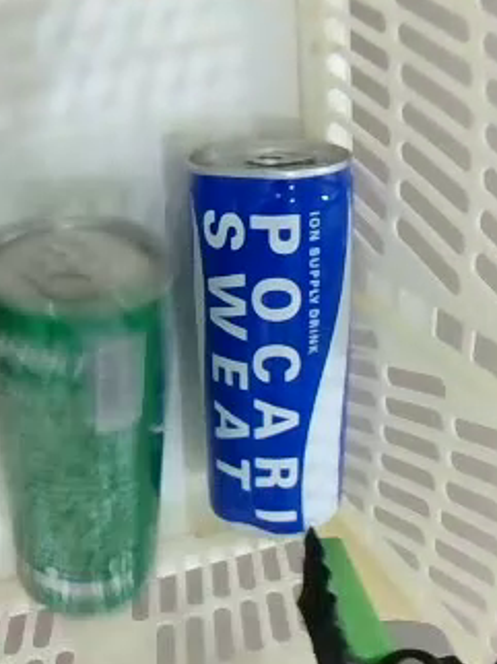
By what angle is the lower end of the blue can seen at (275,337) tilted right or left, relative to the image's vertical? 1 degree right
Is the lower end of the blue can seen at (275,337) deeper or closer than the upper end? Deeper
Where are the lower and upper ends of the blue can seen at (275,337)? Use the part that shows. (273,533) and (269,141)
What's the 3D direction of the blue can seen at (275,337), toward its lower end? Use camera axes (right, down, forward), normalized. x=0.02, y=0.92, z=0.40
